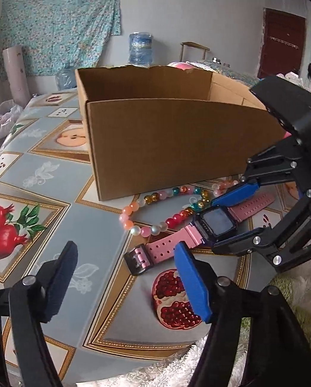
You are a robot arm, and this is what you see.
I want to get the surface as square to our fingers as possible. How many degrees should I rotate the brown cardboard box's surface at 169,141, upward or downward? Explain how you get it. Normal (right, down, forward): [0.35, 0.73, -0.59]
Fingers: [-0.18, -0.23, 0.96]
Result: Turn it 36° up
